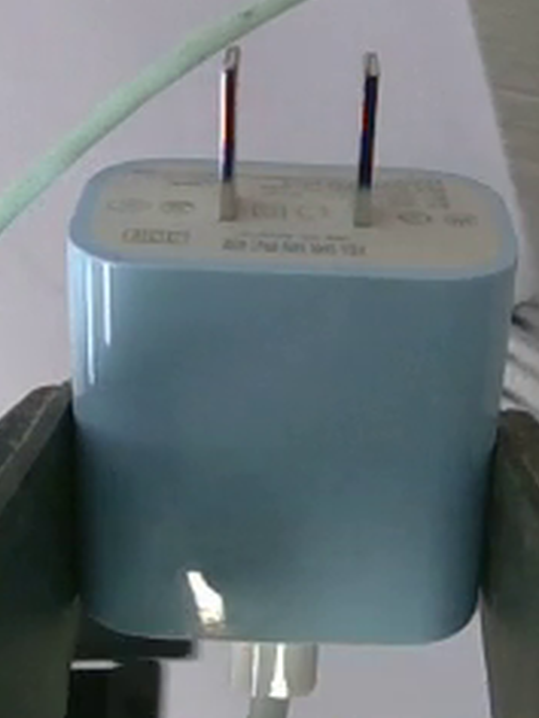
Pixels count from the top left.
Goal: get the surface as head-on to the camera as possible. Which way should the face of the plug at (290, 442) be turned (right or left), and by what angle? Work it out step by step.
Normal (right, down, forward): [-0.01, 0.43, -0.90]
Result: 0°

